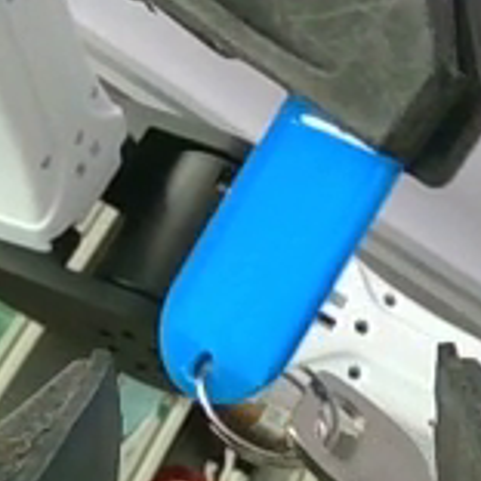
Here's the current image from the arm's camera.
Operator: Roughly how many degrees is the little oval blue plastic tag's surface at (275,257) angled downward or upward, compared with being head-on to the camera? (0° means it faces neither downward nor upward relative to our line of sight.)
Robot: 21° up
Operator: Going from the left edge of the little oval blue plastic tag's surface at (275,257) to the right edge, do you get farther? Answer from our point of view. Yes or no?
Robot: no
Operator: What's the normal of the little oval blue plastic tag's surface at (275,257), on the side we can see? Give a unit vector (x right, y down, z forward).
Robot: (-0.51, -0.32, -0.80)
